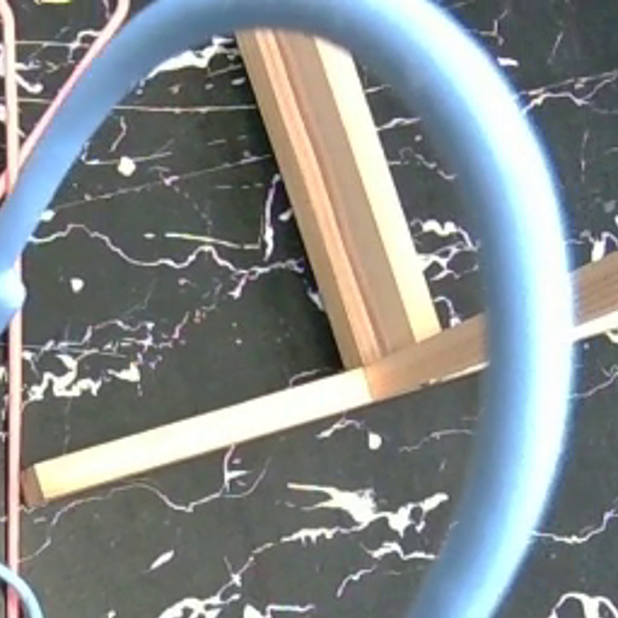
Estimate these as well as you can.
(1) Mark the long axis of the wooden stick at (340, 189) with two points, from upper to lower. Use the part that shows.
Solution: (287, 9) and (390, 357)
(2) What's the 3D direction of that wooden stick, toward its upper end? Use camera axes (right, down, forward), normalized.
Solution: (-0.31, -0.94, 0.12)
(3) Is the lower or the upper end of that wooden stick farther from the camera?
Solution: Upper.
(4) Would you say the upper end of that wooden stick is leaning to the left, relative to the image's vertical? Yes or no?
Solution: Yes.
